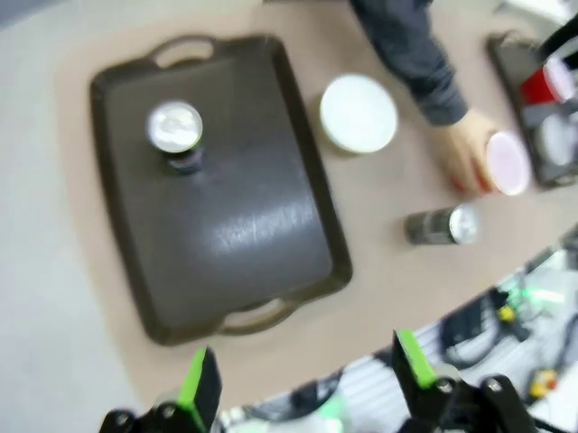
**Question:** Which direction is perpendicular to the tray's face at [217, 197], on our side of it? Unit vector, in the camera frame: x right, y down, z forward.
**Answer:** [0.24, -0.07, -0.97]

